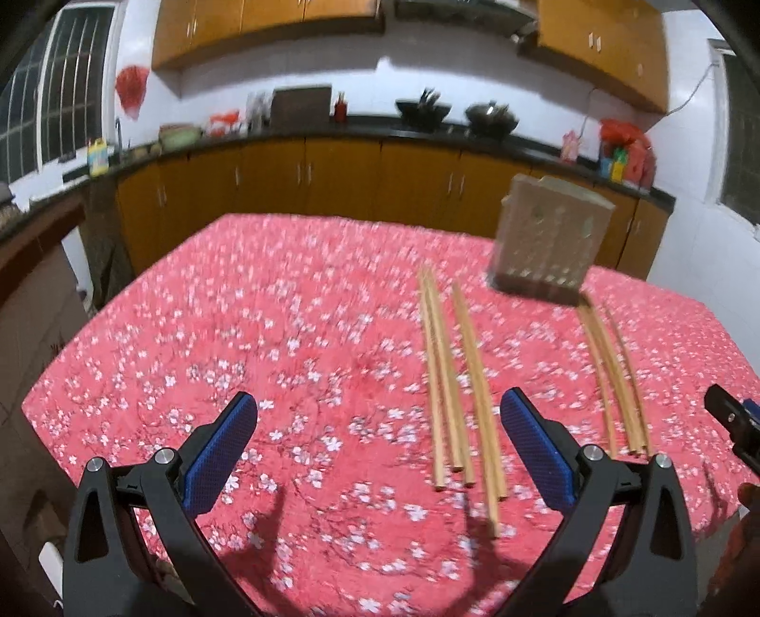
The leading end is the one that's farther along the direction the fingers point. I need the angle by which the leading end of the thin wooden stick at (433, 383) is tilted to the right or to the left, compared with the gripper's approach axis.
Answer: right by 4 degrees
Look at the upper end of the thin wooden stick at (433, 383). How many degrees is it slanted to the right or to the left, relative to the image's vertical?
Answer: left by 5 degrees
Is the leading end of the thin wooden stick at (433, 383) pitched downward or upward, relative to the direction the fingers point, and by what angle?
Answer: up by 20 degrees
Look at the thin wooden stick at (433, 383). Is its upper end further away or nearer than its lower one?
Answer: further away
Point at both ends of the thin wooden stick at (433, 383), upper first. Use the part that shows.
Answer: (421, 275) and (440, 490)
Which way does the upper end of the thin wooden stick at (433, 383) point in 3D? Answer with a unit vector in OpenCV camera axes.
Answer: (0.06, -0.58, 0.81)
